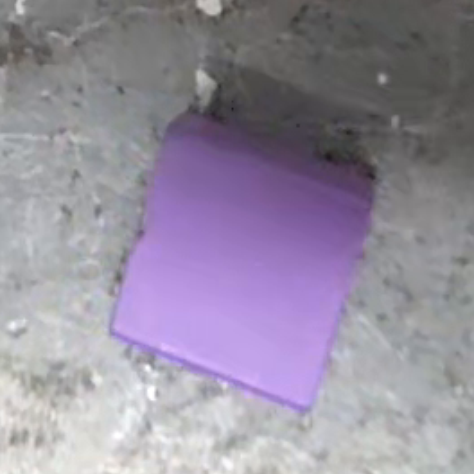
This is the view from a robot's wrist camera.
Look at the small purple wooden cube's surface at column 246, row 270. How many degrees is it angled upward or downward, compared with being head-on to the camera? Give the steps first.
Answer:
Normal (right, down, forward): (-0.14, 0.22, -0.97)
Result: downward by 14°
